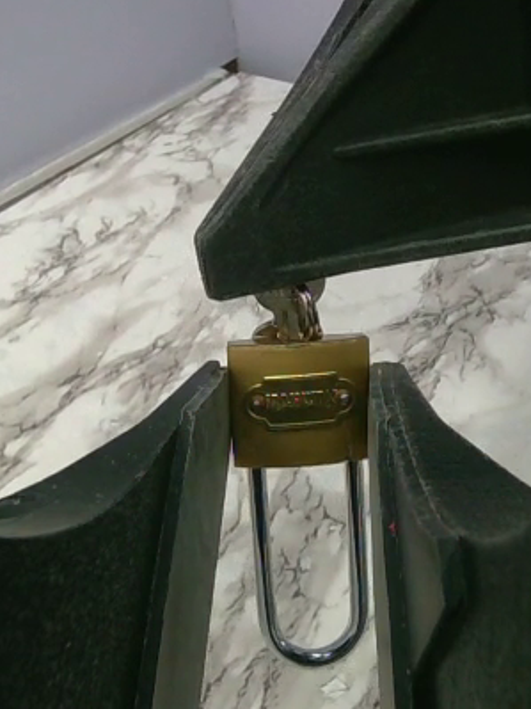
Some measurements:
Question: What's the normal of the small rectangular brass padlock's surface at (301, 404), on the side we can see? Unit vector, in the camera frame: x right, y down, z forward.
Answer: [-0.03, 0.11, -0.99]

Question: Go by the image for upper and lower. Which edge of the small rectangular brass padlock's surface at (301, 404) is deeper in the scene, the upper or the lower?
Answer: the lower edge

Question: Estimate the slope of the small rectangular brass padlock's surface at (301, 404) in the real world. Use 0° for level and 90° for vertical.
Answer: 52°

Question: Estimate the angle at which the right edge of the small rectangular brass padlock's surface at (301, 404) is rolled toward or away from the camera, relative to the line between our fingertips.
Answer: 4° away from the camera

